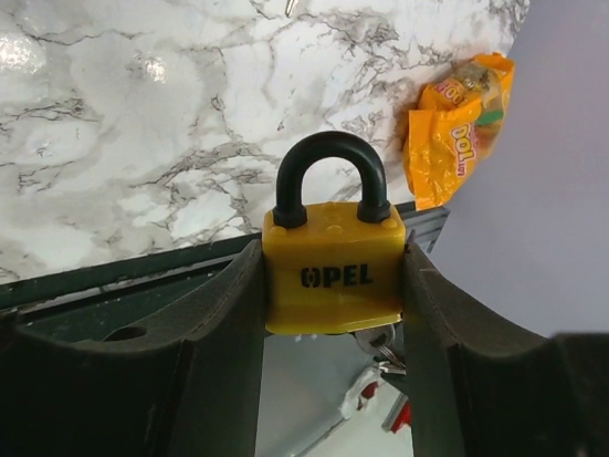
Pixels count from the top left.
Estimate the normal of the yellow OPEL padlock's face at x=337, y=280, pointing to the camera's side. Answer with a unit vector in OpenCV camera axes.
[0.05, 0.45, -0.89]

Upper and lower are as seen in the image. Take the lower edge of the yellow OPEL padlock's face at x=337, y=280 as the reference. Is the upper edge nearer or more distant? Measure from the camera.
nearer

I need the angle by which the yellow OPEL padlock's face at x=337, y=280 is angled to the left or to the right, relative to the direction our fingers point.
10° right

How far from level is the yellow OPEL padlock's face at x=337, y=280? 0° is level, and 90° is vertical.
42°

